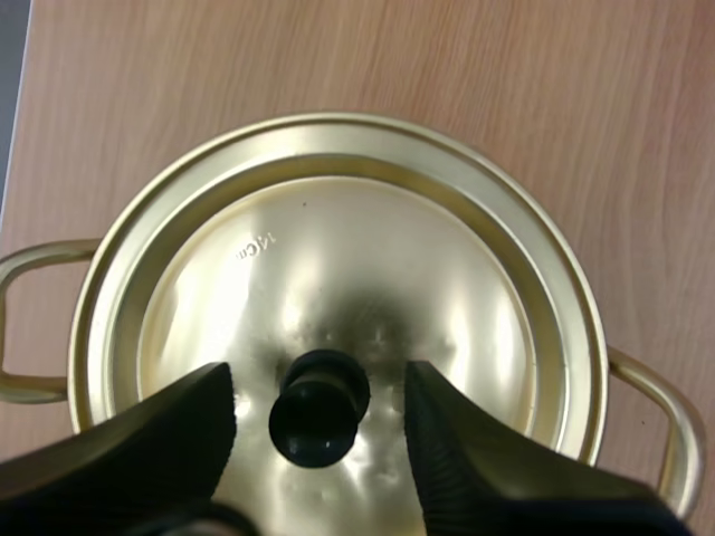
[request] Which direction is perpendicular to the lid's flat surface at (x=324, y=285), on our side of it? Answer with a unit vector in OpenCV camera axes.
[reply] [-0.01, -0.02, -1.00]
